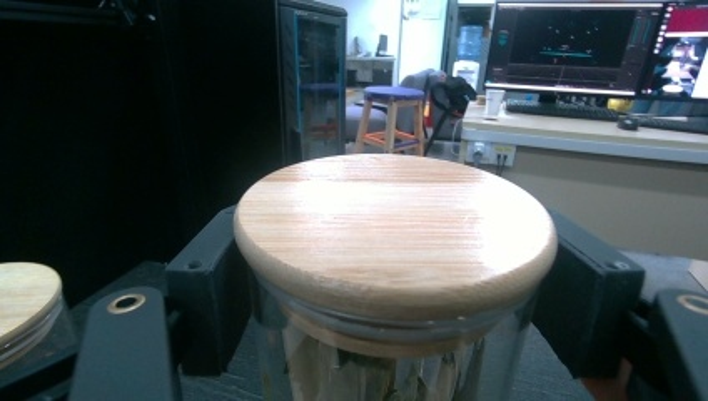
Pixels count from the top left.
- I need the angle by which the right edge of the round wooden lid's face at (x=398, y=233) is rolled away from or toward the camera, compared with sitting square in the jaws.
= away by 1 degree
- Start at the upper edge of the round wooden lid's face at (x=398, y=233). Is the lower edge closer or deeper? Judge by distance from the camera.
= closer
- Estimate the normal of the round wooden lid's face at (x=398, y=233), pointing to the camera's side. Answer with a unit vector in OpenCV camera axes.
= [0.02, -0.89, -0.46]
